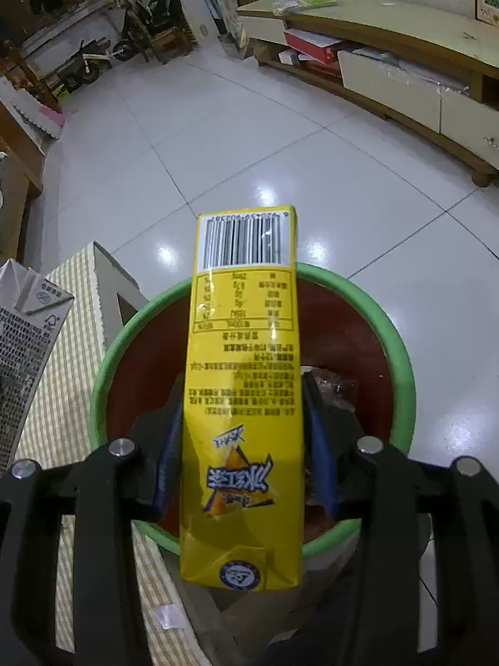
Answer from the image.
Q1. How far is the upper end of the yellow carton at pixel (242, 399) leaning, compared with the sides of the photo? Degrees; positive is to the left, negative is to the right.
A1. -2

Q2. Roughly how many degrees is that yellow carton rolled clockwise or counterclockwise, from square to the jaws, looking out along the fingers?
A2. CW by 2 degrees.

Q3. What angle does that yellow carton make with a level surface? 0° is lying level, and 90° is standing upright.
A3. 9 degrees.

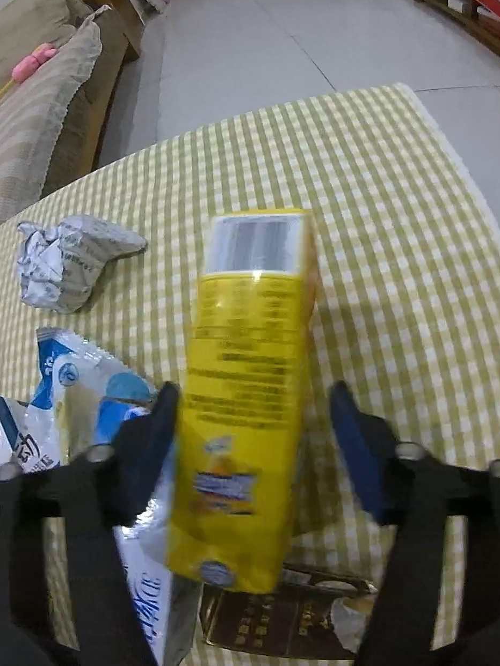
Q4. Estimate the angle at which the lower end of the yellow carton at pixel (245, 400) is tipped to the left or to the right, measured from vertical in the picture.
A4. Left by 7 degrees.

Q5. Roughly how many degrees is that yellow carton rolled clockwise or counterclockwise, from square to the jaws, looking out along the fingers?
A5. CW by 8 degrees.

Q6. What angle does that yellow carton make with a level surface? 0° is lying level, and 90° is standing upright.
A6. 1 degree.

